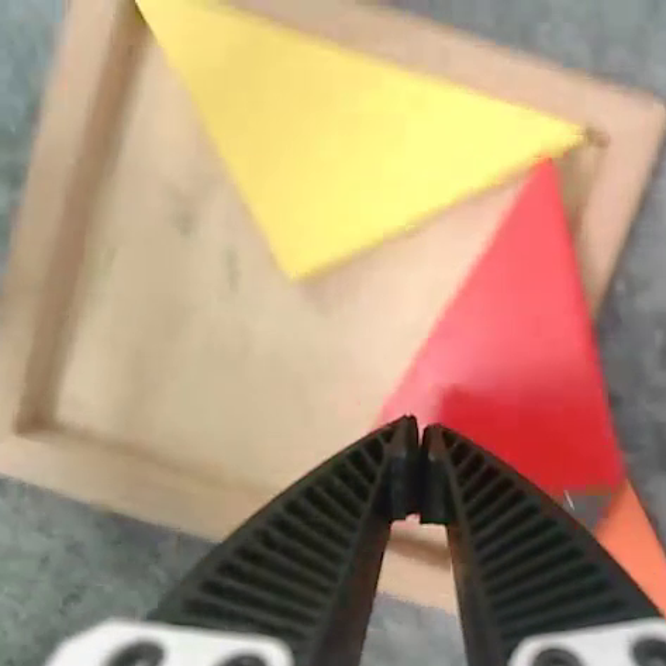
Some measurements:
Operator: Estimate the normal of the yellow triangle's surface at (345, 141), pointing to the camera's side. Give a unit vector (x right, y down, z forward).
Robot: [-0.26, 0.13, -0.96]
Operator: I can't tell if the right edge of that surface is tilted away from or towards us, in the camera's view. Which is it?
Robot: towards
